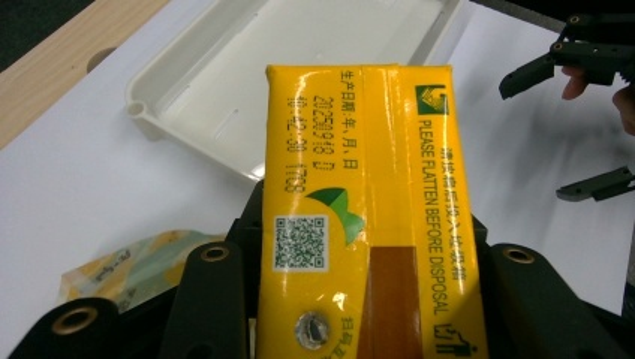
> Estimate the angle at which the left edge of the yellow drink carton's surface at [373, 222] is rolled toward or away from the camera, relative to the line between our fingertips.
1 deg toward
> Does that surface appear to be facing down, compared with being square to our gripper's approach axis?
no
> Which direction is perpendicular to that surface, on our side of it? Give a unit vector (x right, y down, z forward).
x=0.01, y=-0.25, z=-0.97
